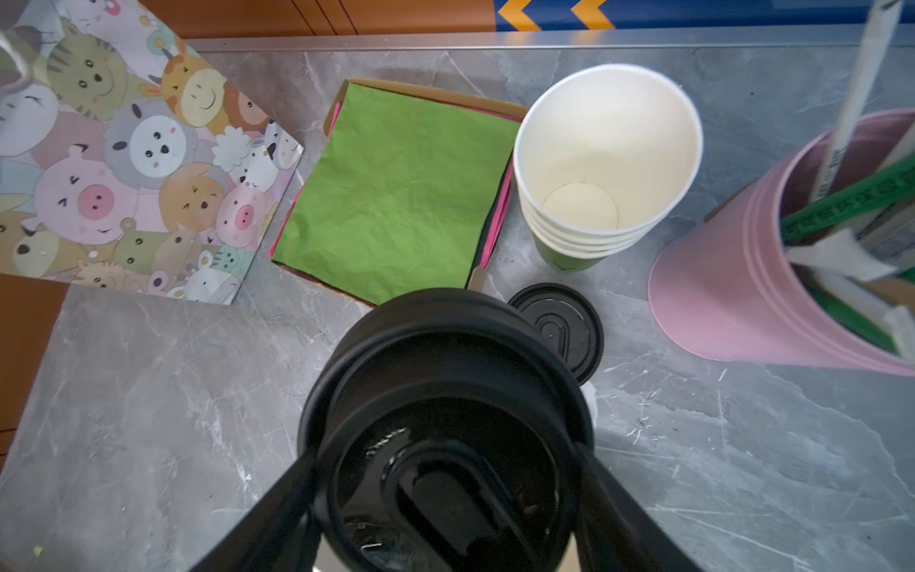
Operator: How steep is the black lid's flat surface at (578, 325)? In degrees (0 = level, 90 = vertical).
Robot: 10°.
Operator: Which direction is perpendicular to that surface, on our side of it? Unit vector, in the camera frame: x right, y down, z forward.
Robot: [-0.03, -0.20, -0.98]
